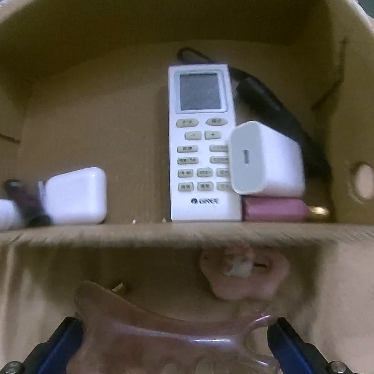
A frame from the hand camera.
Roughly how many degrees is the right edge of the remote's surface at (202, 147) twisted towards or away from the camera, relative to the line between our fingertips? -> Towards the camera by 8°.
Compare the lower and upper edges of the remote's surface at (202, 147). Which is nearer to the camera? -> The lower edge.
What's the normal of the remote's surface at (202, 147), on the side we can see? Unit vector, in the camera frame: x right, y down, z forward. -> x=-0.09, y=-0.18, z=-0.98
